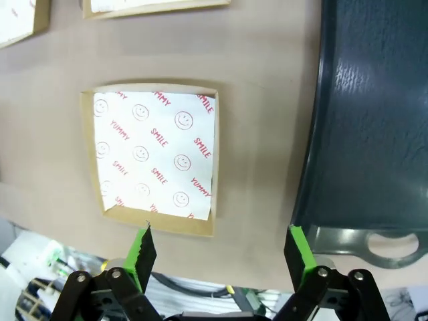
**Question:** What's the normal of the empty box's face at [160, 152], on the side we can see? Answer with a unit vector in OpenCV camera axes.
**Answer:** x=-0.17, y=0.40, z=-0.90

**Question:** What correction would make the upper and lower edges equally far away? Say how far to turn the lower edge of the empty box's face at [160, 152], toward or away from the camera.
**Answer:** Turn it toward the camera by 24 degrees.

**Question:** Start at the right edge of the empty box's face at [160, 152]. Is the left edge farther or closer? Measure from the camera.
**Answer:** Farther.

